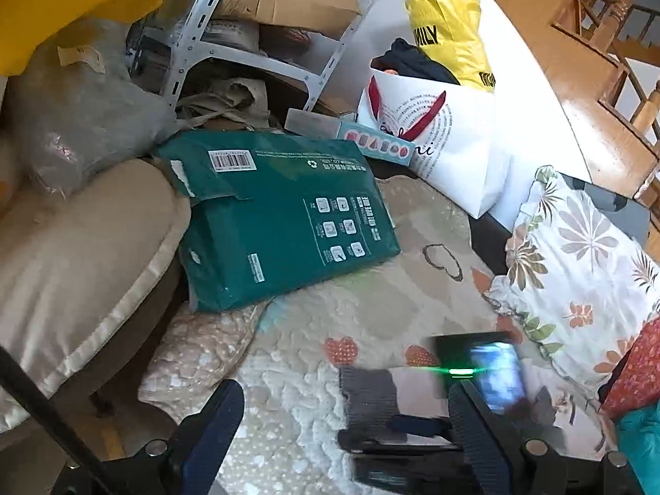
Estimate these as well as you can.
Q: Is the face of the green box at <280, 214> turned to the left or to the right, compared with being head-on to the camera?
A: right
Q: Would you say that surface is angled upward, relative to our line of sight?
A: yes
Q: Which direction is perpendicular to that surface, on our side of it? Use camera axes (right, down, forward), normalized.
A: x=0.64, y=-0.30, z=-0.71
